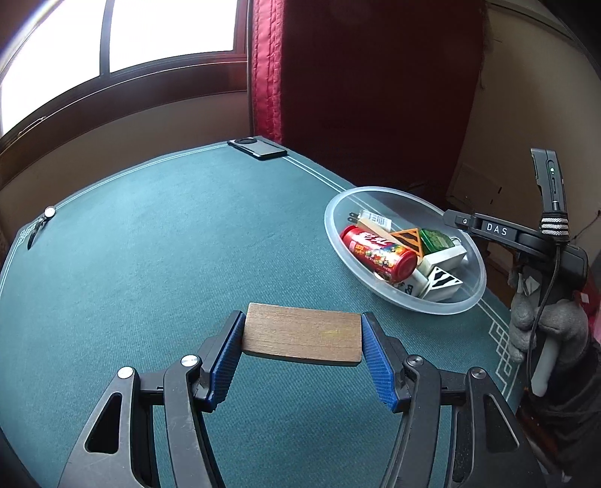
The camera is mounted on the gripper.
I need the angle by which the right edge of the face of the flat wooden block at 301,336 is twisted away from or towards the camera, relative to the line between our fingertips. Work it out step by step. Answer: Normal (right, down, forward): [-0.01, -0.68, -0.74]
Line between the fingertips: [1.00, 0.01, 0.01]
Result: 1 degree towards the camera.
